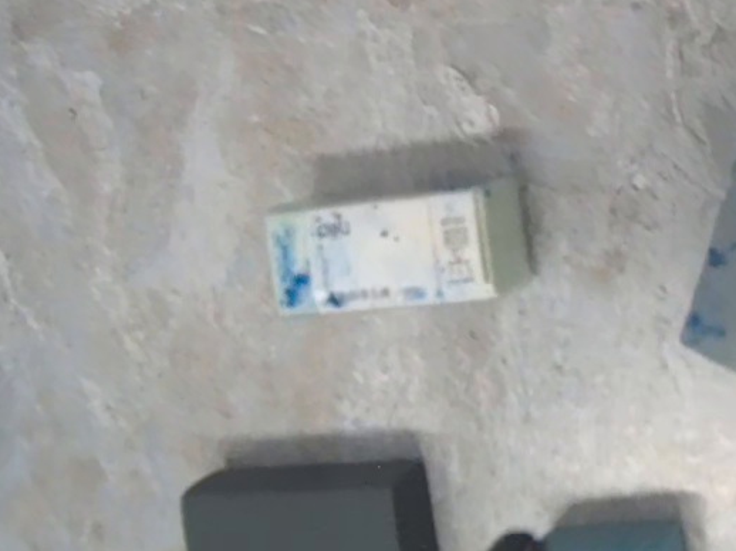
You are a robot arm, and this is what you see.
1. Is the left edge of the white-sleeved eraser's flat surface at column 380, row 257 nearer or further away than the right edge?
Further away.
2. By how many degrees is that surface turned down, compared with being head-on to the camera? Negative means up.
17
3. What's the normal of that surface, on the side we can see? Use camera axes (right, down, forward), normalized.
x=-0.62, y=0.25, z=-0.74
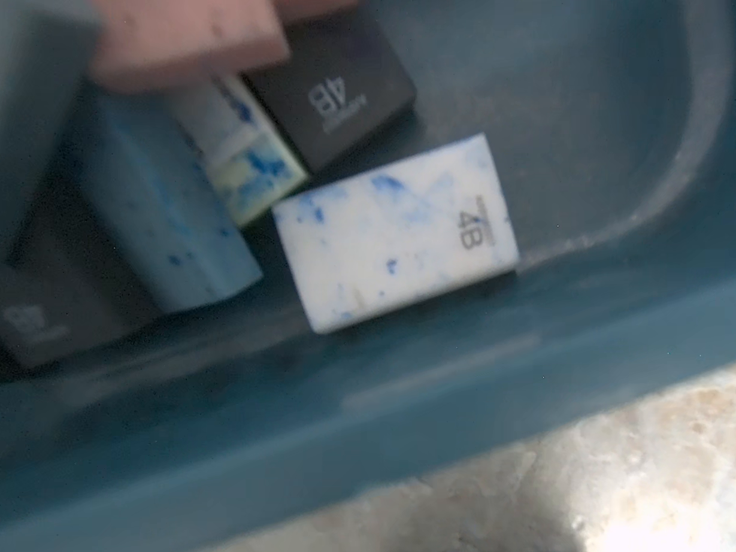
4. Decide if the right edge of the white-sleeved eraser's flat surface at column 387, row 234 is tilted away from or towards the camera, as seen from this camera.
Towards.
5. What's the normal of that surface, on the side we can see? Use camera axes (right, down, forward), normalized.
x=-0.22, y=-0.08, z=-0.97
